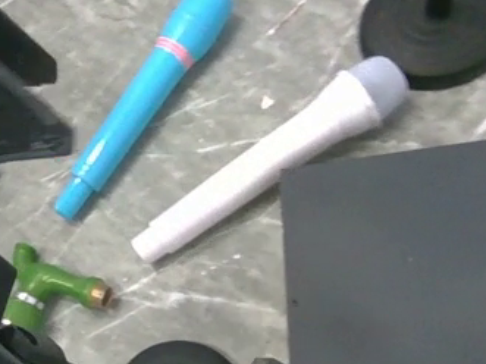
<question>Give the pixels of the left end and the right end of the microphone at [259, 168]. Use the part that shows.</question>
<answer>[137, 255] and [398, 67]</answer>
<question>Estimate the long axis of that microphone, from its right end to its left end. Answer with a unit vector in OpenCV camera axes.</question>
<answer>[-0.81, 0.58, 0.06]</answer>
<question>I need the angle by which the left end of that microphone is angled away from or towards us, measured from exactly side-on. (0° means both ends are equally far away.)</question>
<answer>2° away</answer>
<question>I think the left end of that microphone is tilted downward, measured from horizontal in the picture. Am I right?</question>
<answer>yes</answer>
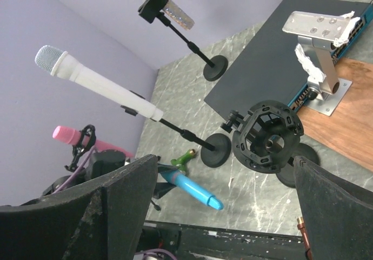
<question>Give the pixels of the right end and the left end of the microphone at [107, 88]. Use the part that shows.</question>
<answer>[162, 116] and [37, 52]</answer>
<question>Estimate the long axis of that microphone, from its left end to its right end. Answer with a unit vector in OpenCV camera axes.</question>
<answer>[0.81, 0.42, 0.41]</answer>
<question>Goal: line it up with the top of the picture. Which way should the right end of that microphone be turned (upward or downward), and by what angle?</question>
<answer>turn it 27° up</answer>
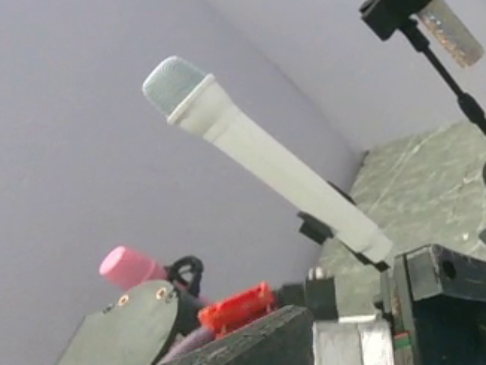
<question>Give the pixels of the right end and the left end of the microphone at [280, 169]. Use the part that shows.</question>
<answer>[391, 255] and [154, 70]</answer>
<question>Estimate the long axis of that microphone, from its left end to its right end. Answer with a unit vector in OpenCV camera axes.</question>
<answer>[0.77, 0.62, 0.13]</answer>
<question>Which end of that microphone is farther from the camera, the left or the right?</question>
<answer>right</answer>
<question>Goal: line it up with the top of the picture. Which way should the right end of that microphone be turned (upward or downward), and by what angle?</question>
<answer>turn it 38° up</answer>
